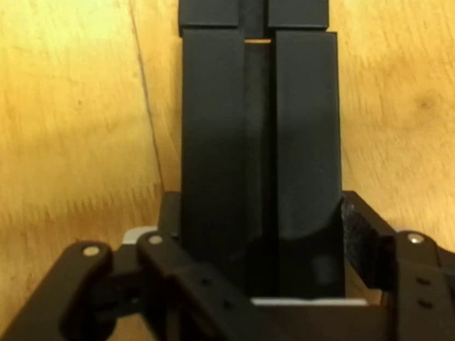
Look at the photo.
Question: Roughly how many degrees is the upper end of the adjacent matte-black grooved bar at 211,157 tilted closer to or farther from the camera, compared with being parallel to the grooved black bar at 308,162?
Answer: 0°

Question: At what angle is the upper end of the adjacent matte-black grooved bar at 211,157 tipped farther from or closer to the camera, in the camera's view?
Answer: farther from the camera by 8°

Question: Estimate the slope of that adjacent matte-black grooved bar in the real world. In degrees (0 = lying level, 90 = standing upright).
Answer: 0°

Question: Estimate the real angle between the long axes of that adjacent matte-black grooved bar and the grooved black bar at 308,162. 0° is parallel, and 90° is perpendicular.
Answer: 1°

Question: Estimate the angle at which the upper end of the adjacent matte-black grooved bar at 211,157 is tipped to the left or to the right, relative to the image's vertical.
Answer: to the left by 2°

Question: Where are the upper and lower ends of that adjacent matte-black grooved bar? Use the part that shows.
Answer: 208,27 and 215,288

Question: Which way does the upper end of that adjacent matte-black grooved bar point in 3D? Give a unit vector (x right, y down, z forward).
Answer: [-0.03, -1.00, 0.09]

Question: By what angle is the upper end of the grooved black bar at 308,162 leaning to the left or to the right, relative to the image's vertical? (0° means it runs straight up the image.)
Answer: to the left by 3°

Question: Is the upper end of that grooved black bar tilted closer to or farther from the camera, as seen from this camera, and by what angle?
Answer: farther from the camera by 7°

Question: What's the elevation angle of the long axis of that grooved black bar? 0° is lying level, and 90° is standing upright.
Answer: 0°

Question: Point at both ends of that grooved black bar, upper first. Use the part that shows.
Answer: 302,28 and 314,297

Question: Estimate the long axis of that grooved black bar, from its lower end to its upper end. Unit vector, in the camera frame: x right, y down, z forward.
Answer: [-0.02, -1.00, 0.09]

